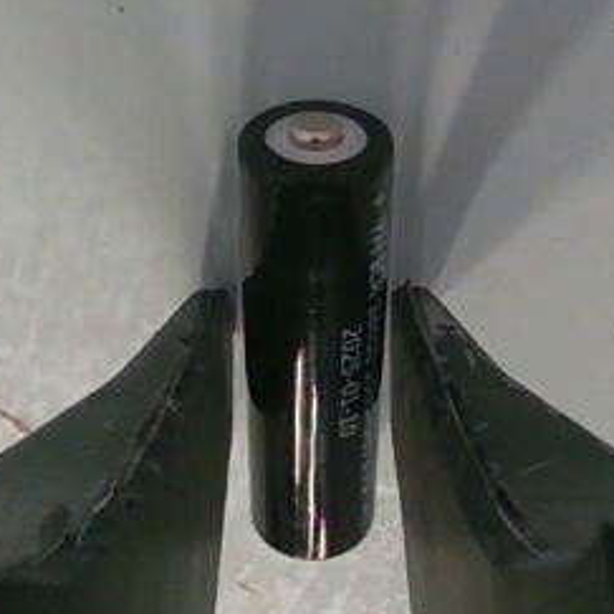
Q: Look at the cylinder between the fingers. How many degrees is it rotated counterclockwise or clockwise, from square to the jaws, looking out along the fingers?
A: 0 degrees
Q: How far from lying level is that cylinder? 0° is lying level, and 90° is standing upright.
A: 4 degrees
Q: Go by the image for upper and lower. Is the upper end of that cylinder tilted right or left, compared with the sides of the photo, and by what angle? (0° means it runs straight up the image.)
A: 0 degrees
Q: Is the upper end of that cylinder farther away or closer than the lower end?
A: Closer
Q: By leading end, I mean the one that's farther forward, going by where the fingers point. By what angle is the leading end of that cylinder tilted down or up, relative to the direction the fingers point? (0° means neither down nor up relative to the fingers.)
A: 69 degrees up
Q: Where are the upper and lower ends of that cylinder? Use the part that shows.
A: column 312, row 102 and column 314, row 559
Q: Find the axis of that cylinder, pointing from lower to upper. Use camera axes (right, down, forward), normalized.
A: (-0.01, -0.81, -0.59)
